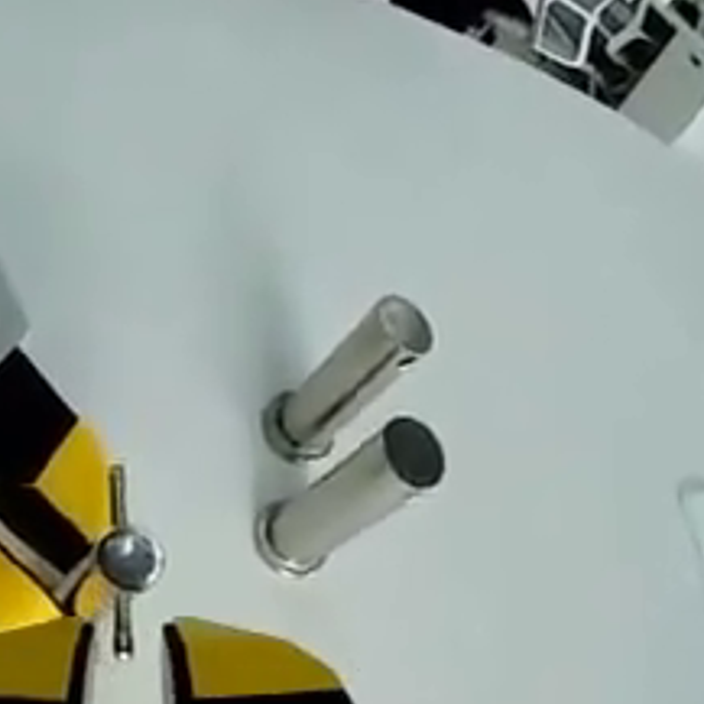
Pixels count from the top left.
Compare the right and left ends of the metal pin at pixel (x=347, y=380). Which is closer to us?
right
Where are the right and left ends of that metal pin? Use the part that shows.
(x=419, y=309) and (x=273, y=449)
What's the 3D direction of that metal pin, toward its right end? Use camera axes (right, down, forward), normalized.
x=0.55, y=-0.54, z=-0.63
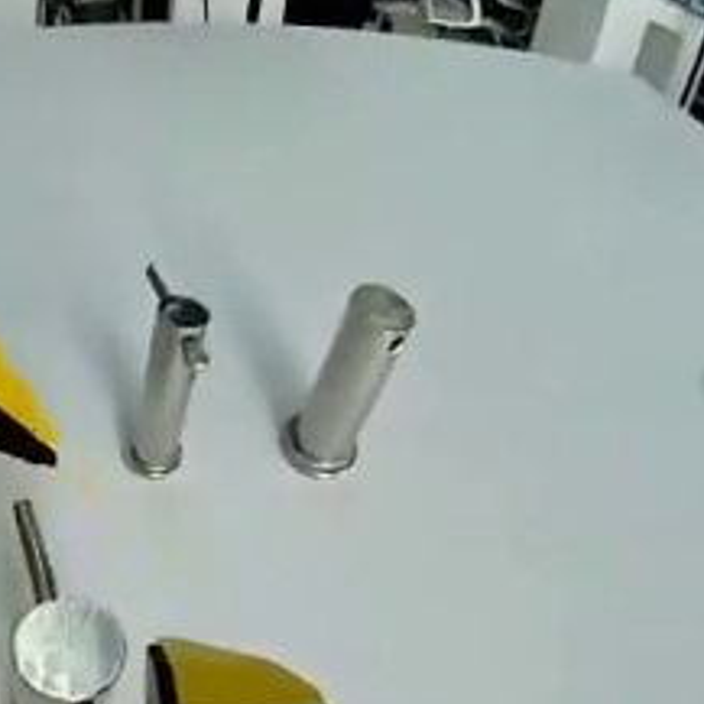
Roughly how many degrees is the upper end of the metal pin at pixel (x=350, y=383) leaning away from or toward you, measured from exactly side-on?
toward by 42°
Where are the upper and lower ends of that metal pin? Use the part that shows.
(x=391, y=290) and (x=304, y=474)
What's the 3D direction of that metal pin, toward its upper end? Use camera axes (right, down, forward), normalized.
x=0.33, y=-0.71, z=-0.62
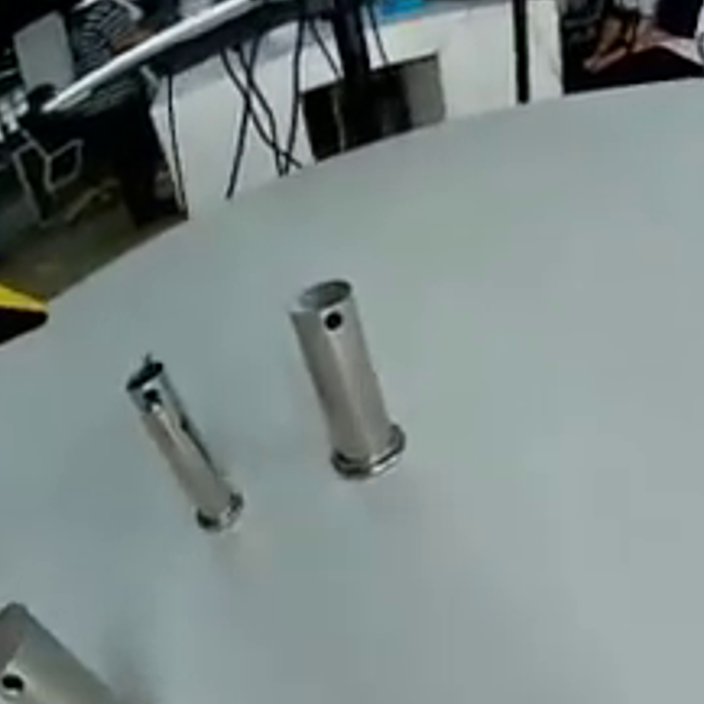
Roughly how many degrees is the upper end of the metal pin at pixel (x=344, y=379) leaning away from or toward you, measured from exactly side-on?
toward by 32°
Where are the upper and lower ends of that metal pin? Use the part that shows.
(x=314, y=285) and (x=376, y=473)
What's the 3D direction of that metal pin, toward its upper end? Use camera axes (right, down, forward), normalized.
x=-0.28, y=-0.83, z=-0.49
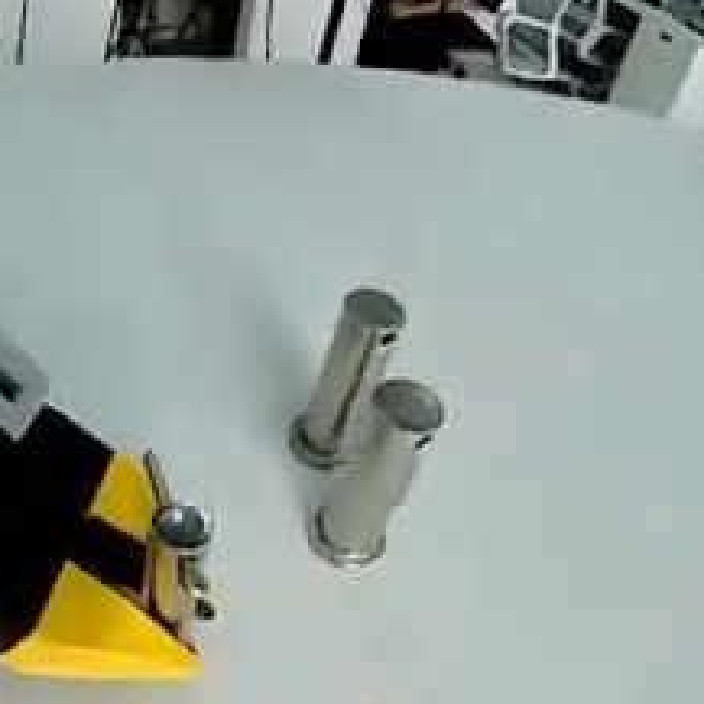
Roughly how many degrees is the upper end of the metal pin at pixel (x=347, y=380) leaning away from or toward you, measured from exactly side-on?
toward by 41°
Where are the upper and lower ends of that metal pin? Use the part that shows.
(x=383, y=293) and (x=310, y=467)
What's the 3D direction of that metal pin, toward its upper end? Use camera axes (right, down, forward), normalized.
x=0.30, y=-0.73, z=-0.61
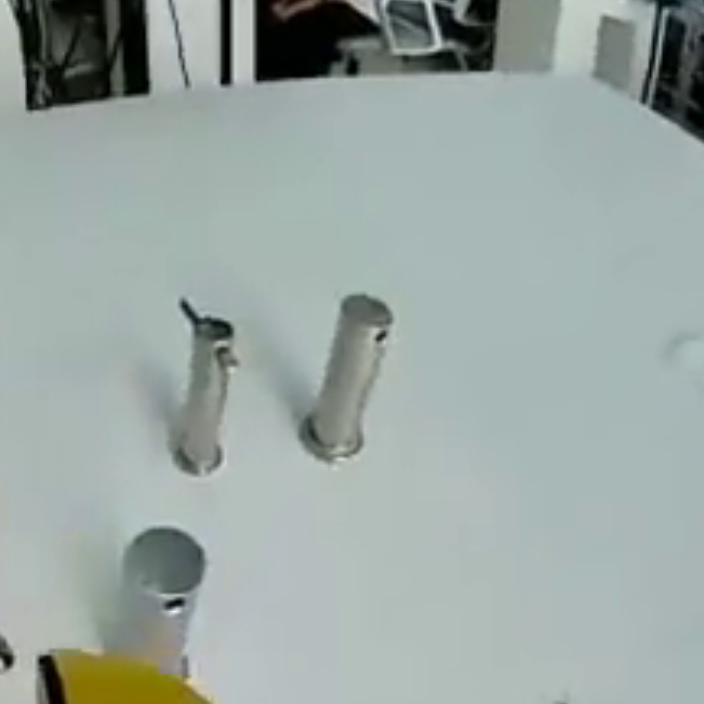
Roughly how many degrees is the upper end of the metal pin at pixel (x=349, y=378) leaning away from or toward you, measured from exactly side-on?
toward by 38°
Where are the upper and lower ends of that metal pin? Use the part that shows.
(x=371, y=296) and (x=323, y=459)
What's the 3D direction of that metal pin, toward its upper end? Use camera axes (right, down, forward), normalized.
x=0.23, y=-0.78, z=-0.58
